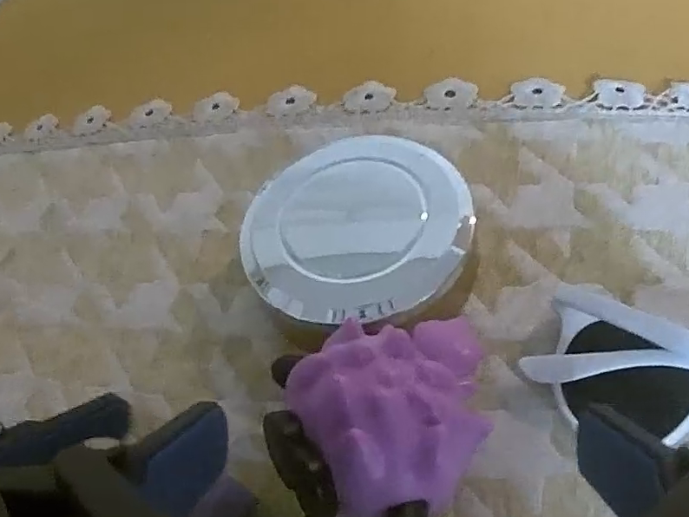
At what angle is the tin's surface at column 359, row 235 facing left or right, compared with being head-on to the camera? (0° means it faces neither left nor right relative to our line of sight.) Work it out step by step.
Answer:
Normal (right, down, forward): x=-0.19, y=-0.57, z=-0.80
Result: 12 degrees left
